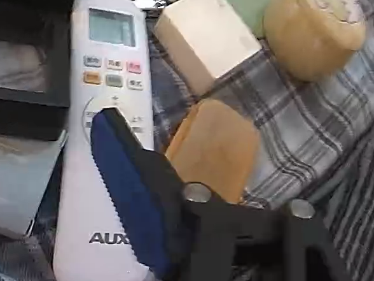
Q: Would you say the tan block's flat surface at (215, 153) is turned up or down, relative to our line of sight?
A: Up
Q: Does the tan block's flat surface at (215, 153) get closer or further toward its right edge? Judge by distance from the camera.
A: Further
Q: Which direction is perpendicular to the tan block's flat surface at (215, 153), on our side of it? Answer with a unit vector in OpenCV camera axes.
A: [0.48, -0.36, -0.80]
